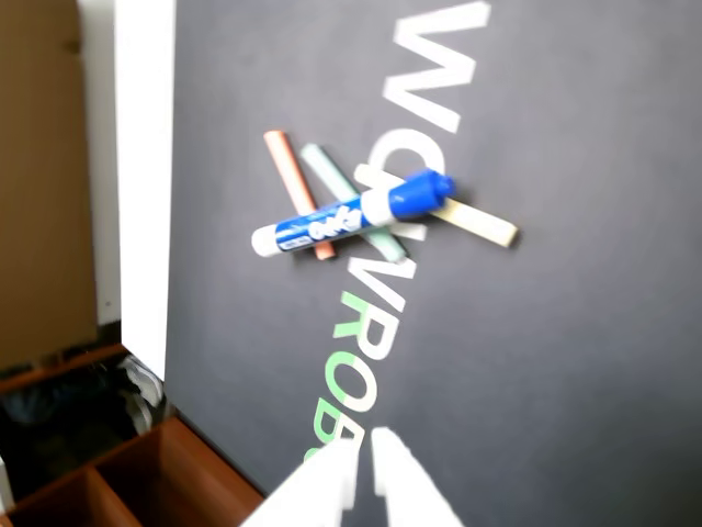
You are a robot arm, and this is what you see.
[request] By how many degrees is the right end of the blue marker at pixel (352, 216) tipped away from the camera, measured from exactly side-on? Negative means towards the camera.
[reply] -36
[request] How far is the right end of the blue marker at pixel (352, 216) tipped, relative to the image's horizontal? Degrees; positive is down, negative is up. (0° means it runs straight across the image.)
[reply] -17
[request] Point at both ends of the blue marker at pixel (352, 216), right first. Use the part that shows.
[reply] (454, 185) and (252, 246)
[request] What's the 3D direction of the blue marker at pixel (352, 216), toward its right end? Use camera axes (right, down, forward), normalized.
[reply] x=0.80, y=-0.17, z=-0.57
